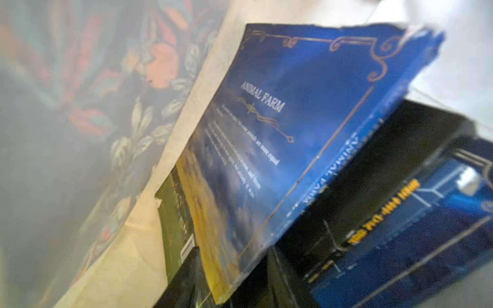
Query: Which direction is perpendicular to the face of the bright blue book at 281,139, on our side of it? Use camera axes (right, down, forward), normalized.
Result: (-0.70, -0.26, -0.67)
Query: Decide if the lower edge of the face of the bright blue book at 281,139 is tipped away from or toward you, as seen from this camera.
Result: toward
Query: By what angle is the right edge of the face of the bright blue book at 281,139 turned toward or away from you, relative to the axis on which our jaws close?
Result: toward by 47 deg
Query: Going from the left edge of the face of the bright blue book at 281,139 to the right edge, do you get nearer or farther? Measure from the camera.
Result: nearer
